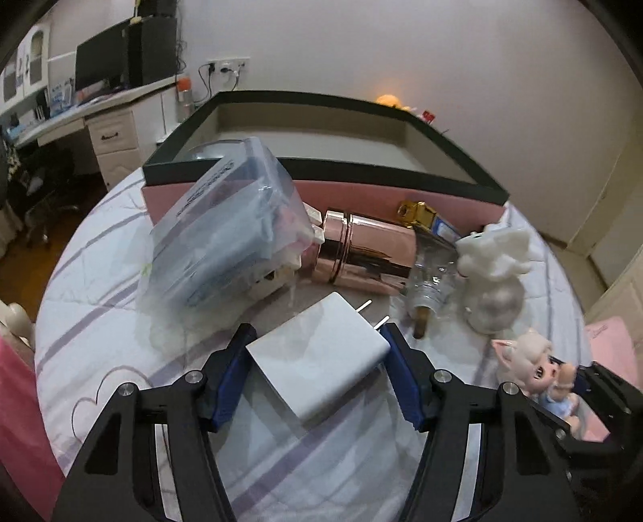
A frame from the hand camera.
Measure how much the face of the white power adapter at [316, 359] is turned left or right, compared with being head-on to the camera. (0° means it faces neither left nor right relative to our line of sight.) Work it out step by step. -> Normal (right, down, forward): x=0.06, y=-0.55, z=-0.83
Result: 3 degrees right
